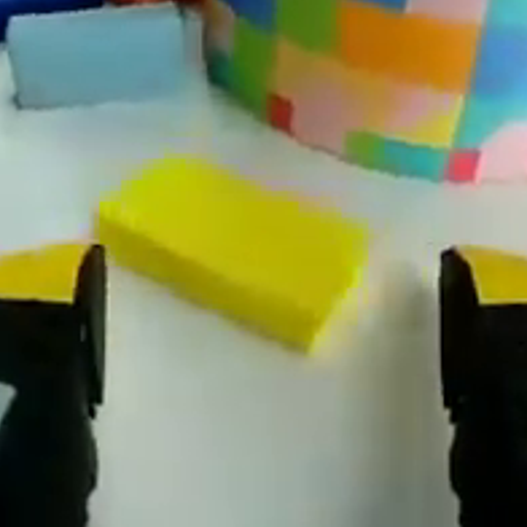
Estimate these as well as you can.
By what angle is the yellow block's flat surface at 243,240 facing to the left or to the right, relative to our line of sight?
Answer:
0°
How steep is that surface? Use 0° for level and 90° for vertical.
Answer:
2°
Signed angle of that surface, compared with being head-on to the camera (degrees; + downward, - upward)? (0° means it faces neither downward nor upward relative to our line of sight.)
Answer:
-39
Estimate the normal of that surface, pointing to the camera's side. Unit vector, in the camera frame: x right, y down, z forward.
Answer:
x=0.03, y=-0.60, z=-0.80
